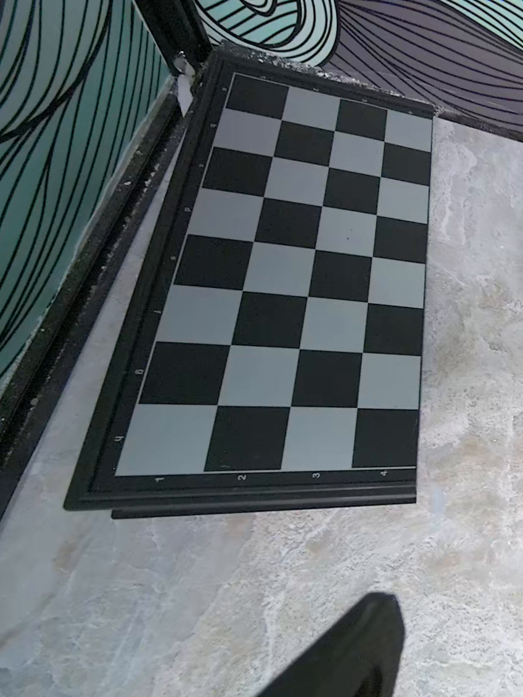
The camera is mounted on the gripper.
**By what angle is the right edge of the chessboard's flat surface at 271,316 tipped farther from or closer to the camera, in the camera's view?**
16 degrees closer

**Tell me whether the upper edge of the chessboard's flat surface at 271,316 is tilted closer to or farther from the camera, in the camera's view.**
Farther

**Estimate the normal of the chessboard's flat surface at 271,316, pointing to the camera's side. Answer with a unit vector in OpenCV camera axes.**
[-0.26, -0.42, -0.87]

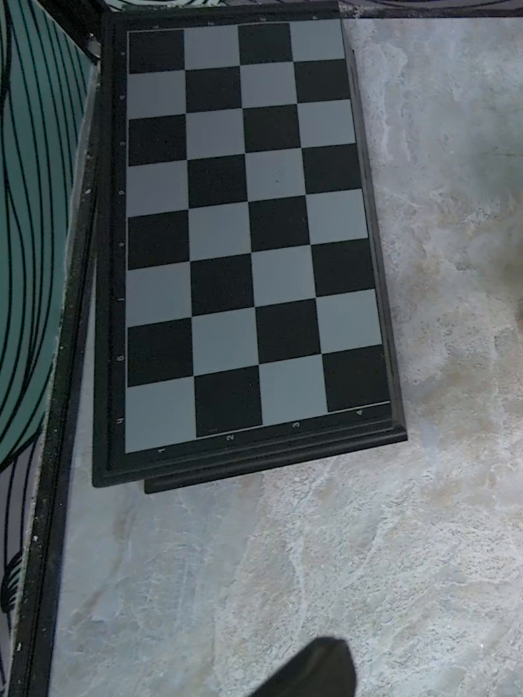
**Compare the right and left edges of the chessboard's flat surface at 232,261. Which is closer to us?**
Right

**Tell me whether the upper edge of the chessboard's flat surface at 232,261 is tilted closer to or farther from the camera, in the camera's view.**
Farther

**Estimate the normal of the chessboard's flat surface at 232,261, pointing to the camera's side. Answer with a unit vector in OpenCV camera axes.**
[-0.44, -0.35, -0.82]

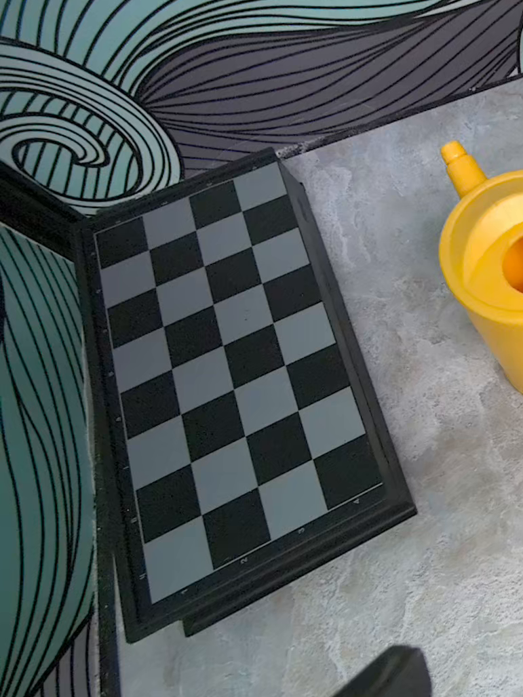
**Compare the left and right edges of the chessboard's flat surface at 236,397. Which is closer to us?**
Right

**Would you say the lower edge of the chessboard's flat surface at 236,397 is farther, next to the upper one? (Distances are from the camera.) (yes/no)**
No

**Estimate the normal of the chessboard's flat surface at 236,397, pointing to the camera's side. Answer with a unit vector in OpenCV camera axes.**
[-0.60, -0.42, -0.68]

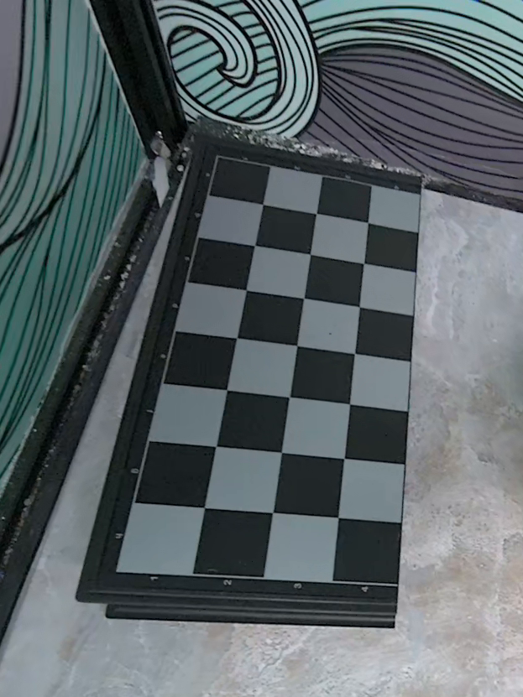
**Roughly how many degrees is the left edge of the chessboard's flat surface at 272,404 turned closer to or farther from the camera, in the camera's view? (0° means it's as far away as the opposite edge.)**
9 degrees farther

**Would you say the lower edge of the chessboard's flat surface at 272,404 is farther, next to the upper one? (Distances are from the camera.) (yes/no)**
No

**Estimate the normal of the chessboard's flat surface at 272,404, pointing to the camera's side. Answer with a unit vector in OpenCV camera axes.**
[-0.14, -0.59, -0.80]

